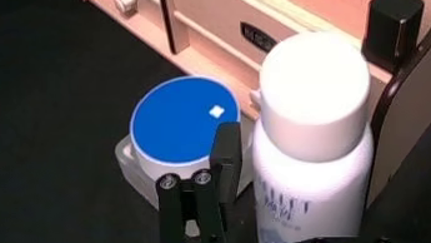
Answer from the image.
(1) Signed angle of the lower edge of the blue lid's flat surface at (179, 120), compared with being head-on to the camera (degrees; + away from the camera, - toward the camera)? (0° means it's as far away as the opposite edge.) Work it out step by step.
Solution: Normal (right, down, forward): x=-0.13, y=-0.60, z=-0.79
Result: -38
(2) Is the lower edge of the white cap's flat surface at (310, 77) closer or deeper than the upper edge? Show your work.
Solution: Normal (right, down, forward): x=-0.15, y=-0.46, z=-0.88
Result: closer
